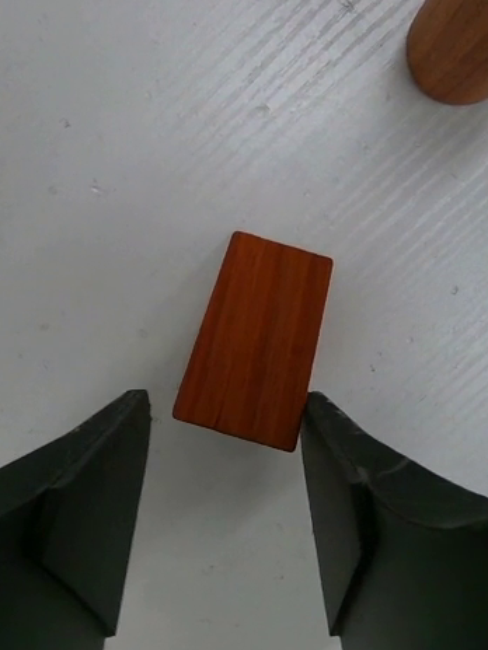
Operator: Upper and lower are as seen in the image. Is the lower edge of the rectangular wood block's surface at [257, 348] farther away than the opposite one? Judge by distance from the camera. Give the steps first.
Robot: Normal (right, down, forward): (0.17, -0.27, -0.95)
Result: no
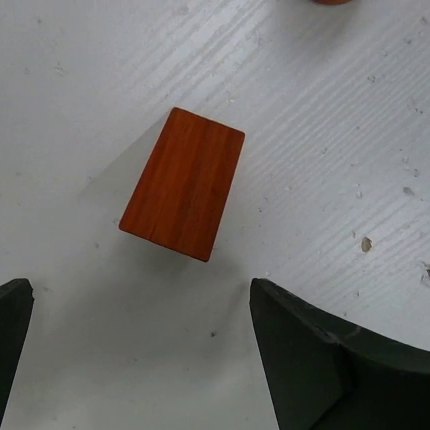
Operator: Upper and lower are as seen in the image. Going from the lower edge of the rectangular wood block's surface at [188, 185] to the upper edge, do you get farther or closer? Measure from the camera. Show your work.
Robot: Normal (right, down, forward): (0.37, -0.44, -0.82)
Result: farther
